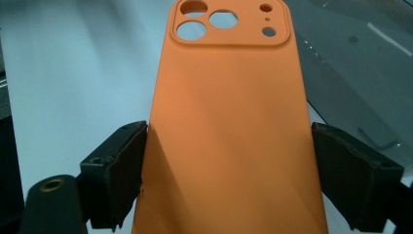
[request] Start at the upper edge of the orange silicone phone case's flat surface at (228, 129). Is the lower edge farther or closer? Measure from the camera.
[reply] closer
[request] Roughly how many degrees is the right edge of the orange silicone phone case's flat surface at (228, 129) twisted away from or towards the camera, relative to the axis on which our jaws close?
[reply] towards by 3 degrees
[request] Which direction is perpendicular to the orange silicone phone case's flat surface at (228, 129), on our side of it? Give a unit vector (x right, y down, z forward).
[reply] (-0.05, -0.41, -0.91)
